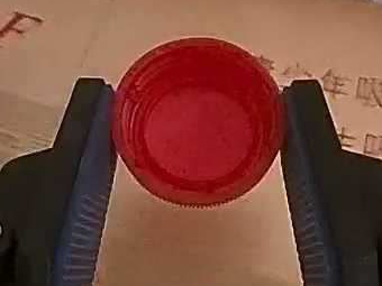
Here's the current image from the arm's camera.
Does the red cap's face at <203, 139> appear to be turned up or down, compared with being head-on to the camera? Up
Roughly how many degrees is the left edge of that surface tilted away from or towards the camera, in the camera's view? Away from the camera by 4°
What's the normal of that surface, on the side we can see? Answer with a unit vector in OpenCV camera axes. (-0.09, -0.18, -0.98)
